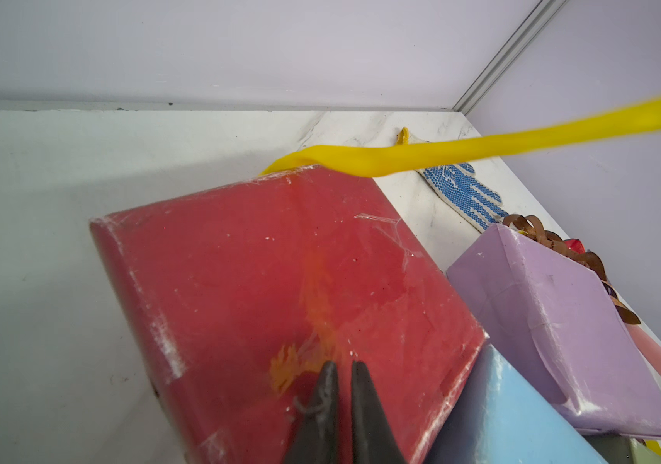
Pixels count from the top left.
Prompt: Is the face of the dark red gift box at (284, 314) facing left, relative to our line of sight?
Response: no

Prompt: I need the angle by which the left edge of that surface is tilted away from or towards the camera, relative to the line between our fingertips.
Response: towards the camera by 26 degrees

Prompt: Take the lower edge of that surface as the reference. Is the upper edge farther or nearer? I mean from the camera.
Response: farther

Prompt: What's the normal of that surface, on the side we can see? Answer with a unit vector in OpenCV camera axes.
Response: (0.39, -0.54, -0.74)

